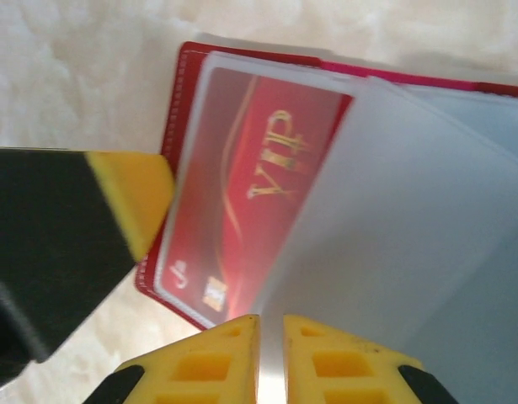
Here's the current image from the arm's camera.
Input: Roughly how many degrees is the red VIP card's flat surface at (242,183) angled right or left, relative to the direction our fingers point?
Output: 34° left
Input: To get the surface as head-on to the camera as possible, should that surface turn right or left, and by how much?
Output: turn it 36° right
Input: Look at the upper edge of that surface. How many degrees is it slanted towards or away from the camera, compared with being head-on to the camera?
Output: 3° away from the camera
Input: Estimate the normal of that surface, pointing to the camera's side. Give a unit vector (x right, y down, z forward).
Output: x=-0.54, y=0.00, z=-0.84
